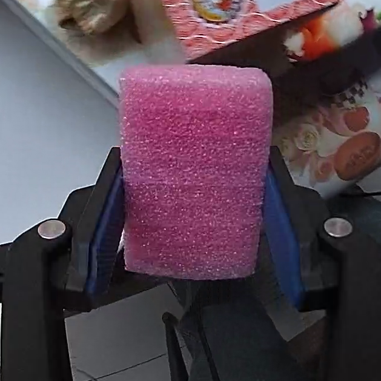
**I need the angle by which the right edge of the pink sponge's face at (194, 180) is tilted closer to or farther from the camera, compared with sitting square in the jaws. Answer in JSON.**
{"direction": "farther", "degrees": 1}

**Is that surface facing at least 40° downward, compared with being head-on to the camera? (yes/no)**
No.

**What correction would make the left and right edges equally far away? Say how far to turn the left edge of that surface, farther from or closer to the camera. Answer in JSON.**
{"turn": "farther", "degrees": 2}

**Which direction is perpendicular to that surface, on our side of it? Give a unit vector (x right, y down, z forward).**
[0.03, 0.42, -0.91]

